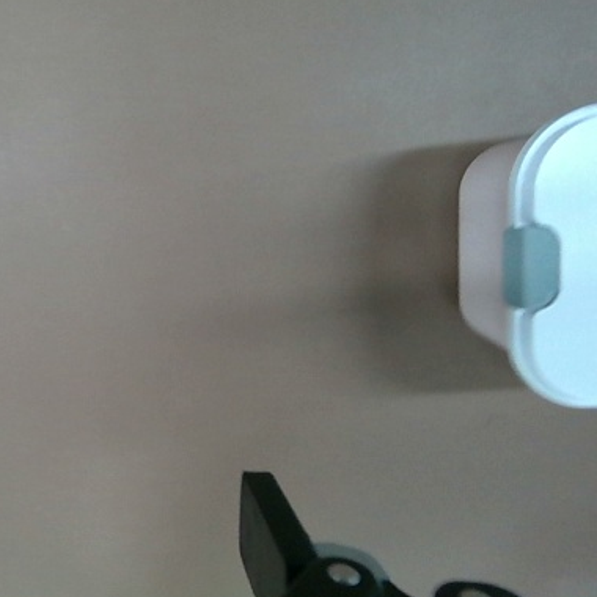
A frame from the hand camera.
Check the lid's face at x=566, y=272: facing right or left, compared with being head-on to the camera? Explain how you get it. Normal (right, down, forward): (0.28, 0.20, -0.94)
Result: Right
